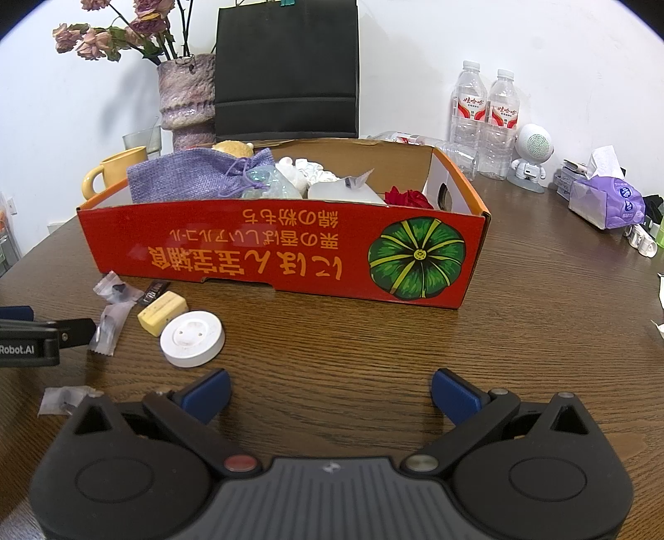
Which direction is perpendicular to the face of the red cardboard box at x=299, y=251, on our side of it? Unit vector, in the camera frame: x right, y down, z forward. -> [-0.16, 0.58, -0.80]
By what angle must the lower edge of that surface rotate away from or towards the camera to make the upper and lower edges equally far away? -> Turn it 33° towards the camera
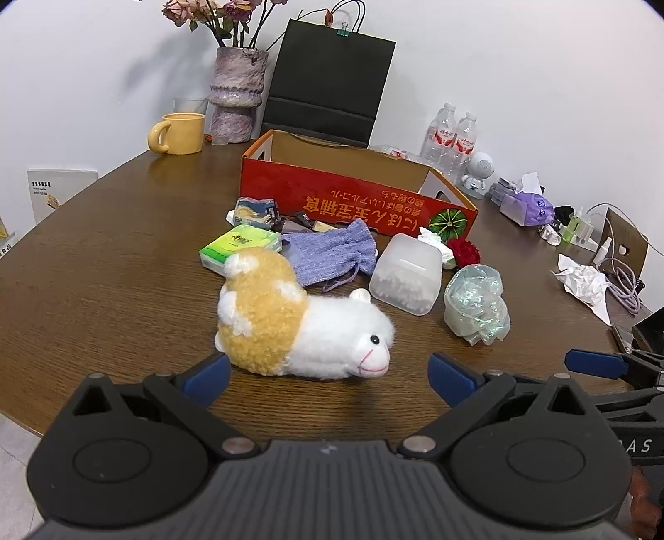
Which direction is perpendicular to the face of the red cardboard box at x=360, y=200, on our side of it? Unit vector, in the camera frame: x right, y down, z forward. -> [0.02, 0.60, -0.80]
